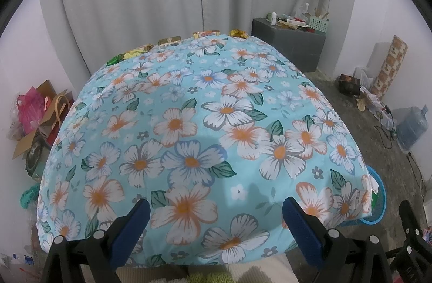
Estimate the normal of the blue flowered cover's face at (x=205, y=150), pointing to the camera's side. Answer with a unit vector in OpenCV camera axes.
x=-0.04, y=-0.61, z=-0.79
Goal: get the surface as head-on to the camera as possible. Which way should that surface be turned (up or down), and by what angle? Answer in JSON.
{"turn": "down", "degrees": 34}
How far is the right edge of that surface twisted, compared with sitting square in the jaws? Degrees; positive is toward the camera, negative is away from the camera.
3
